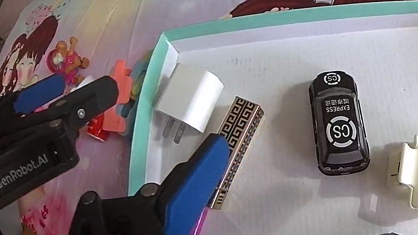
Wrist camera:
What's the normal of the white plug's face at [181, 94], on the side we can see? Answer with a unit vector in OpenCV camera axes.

[-0.41, -0.35, -0.84]

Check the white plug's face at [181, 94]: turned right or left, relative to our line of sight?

left

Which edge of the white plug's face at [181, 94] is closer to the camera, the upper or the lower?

the lower edge

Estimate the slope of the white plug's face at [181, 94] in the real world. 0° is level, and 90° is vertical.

1°

